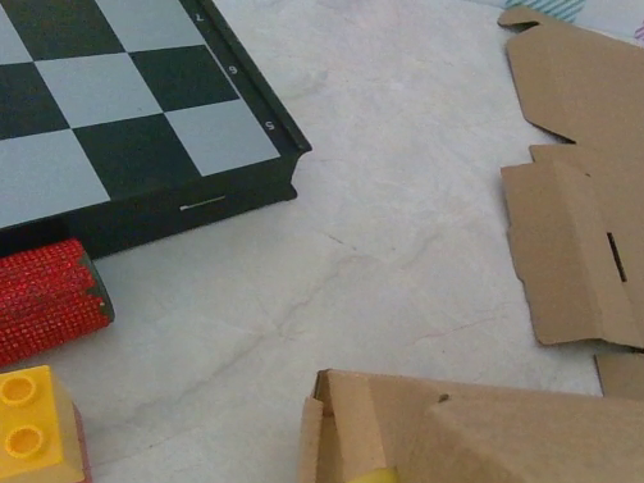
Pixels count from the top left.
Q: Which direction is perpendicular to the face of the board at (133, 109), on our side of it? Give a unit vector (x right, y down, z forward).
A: x=0.23, y=-0.54, z=-0.81
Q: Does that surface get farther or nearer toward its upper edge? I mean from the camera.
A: farther
